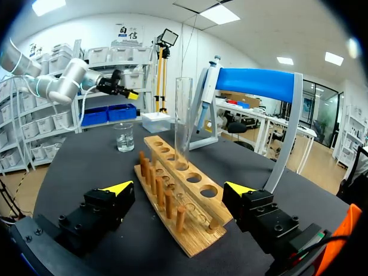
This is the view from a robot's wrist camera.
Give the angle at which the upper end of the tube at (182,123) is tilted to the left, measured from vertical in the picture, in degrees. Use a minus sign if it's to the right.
-3
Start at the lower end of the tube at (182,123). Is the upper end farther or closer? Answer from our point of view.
closer
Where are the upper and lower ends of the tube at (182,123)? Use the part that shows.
(184,77) and (180,170)
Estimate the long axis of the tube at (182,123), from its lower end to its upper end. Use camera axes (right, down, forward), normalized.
(0.05, -0.91, -0.41)
